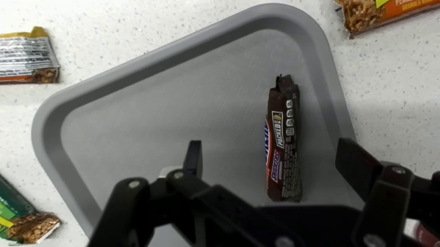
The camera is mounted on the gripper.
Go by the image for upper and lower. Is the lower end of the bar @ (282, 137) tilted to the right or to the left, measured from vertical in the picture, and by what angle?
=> Left by 2 degrees
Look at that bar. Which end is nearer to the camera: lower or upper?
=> Upper
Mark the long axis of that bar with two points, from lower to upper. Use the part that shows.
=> (280, 201) and (284, 74)
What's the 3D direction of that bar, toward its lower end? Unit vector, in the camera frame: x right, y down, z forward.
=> (0.03, 0.96, 0.28)
